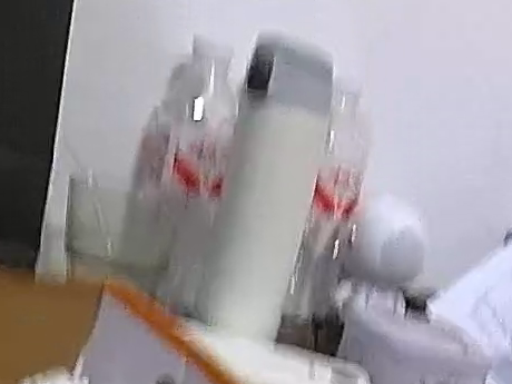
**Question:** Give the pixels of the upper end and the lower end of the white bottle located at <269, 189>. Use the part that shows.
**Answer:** <299, 44> and <232, 333>

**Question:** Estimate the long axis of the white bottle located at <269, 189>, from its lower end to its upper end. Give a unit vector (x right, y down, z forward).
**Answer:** (0.24, -0.96, -0.15)

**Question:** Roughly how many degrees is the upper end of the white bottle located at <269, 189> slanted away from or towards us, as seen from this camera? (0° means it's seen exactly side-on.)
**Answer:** 9° towards

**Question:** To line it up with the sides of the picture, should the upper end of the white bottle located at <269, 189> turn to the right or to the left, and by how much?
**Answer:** turn it 13° left

